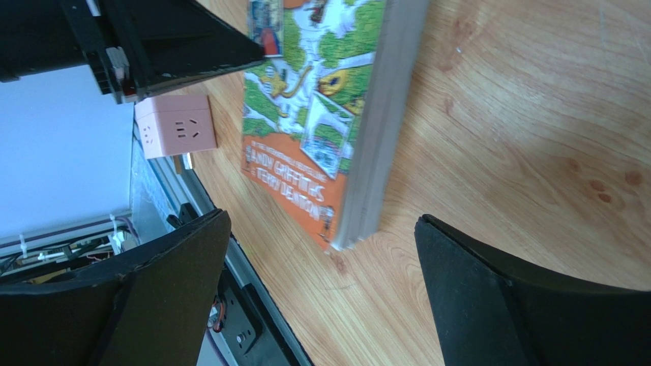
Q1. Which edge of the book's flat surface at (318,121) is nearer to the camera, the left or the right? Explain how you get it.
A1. Normal (right, down, forward): (-0.74, 0.17, -0.65)
Result: Right.

